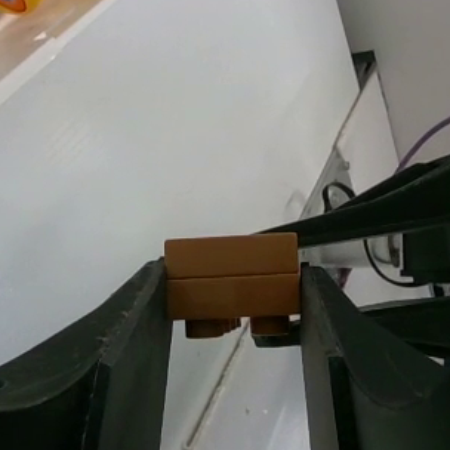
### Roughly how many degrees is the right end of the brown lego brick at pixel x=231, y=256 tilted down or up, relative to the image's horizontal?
Up by 4°.

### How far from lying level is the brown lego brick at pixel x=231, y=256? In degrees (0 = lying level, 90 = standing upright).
62°.

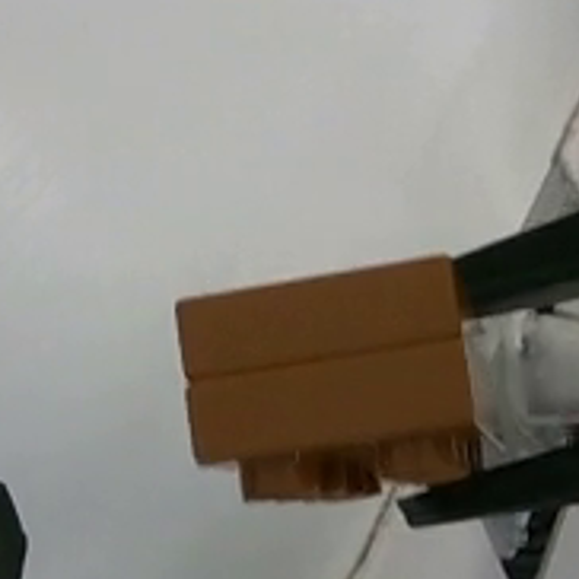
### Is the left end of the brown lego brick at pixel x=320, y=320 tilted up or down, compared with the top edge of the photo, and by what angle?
Down by 8°.

